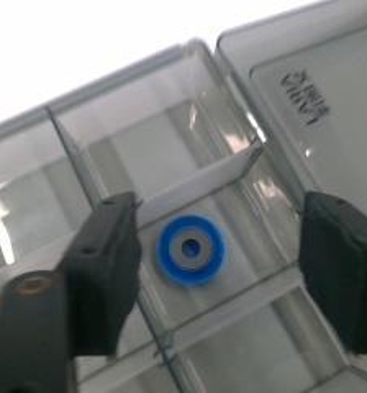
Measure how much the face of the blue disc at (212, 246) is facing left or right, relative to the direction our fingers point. Right by 2 degrees
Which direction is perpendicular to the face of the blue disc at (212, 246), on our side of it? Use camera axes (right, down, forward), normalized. [0.03, -0.18, -0.98]
